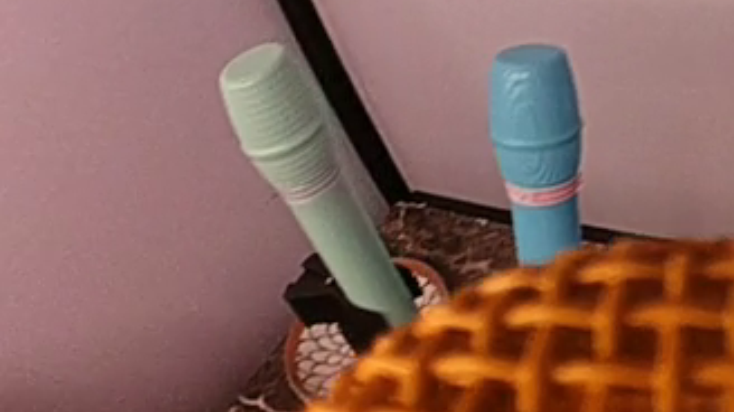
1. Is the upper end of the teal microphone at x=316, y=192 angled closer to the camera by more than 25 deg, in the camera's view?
Yes
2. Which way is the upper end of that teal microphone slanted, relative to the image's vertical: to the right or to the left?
Left
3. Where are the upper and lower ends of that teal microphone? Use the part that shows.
x=245, y=52 and x=397, y=328
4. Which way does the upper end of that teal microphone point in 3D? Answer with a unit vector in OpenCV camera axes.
(-0.37, -0.71, -0.60)
